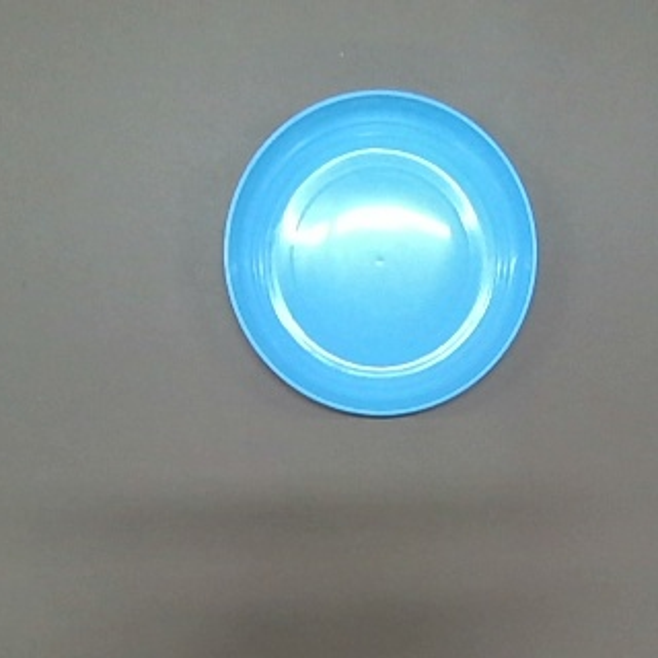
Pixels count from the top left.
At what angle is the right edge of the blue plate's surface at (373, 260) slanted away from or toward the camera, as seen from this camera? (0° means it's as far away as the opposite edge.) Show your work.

Normal (right, down, forward): [0.00, 0.02, -1.00]
Result: away by 3°

